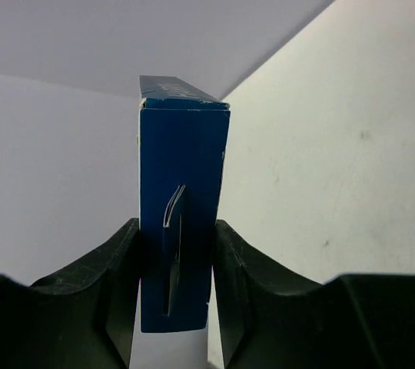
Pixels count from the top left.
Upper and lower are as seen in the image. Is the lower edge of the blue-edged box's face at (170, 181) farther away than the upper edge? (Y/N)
Y

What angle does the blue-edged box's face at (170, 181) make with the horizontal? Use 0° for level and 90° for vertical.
79°

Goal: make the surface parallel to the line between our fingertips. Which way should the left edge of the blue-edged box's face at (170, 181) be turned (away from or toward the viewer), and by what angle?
turn it away from the viewer by 5°

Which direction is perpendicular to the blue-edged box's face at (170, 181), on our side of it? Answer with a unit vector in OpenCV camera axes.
[0.18, 0.37, -0.91]

